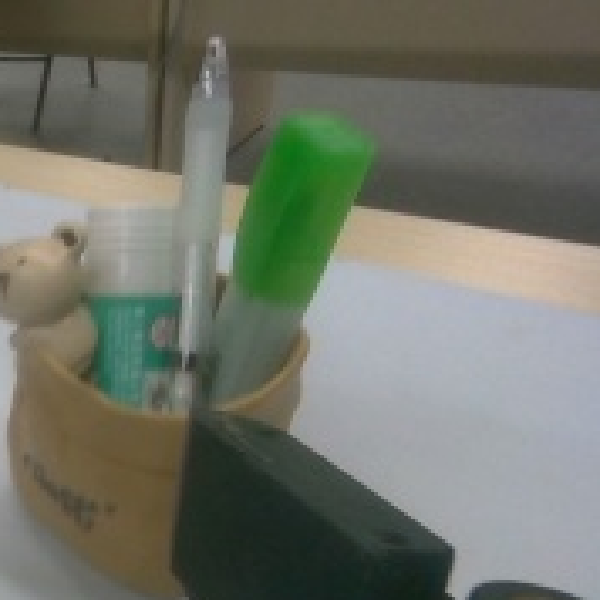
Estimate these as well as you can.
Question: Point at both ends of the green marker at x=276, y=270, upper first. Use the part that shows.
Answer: x=329, y=117 and x=227, y=407

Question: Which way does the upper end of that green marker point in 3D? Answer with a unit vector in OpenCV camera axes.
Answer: [0.27, -0.87, -0.40]

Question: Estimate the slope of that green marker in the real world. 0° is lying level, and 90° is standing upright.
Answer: 79°.

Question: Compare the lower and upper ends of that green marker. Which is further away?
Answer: The lower end.

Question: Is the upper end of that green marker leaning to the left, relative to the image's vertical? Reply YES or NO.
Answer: NO

